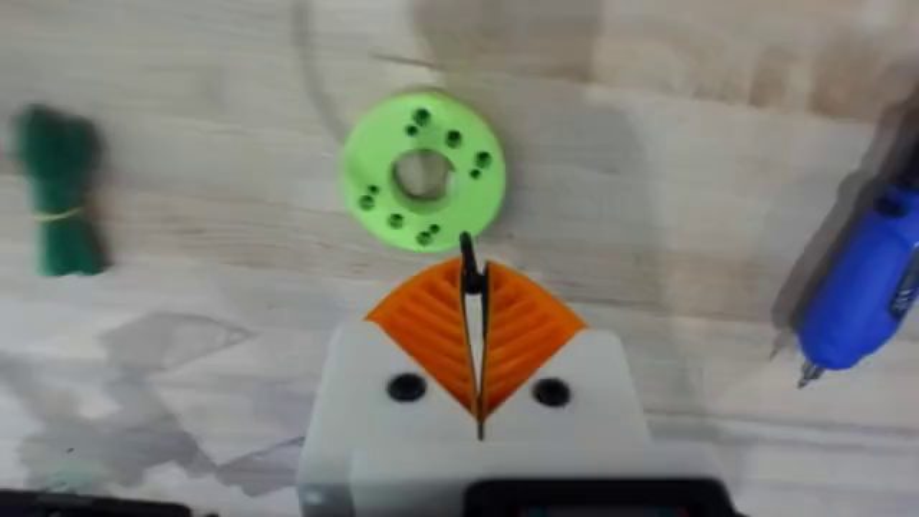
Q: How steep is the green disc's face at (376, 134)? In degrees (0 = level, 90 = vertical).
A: 0 deg
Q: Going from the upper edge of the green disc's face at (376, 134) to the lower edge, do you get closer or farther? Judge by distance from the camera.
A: farther
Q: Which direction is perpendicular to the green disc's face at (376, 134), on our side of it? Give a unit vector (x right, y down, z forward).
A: x=0.00, y=0.51, z=-0.86
